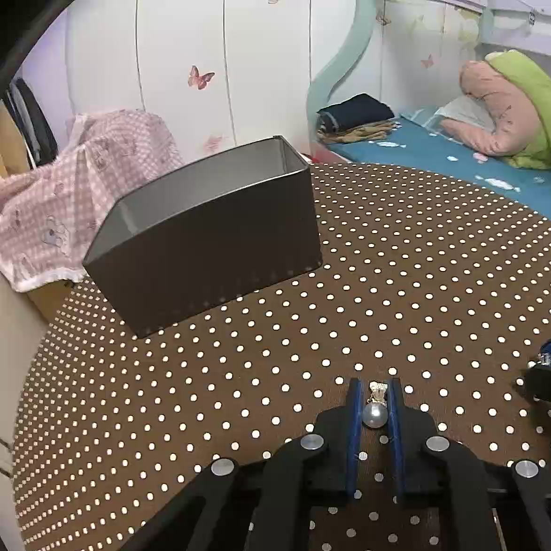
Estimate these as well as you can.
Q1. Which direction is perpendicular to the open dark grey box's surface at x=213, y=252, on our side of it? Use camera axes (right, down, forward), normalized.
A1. x=0.22, y=0.61, z=-0.76

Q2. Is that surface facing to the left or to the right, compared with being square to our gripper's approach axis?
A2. Right.

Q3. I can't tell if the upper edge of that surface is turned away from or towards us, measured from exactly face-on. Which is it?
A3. Towards.

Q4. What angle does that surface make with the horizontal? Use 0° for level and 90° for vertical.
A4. 89°.

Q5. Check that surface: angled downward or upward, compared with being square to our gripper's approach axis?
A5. Down.

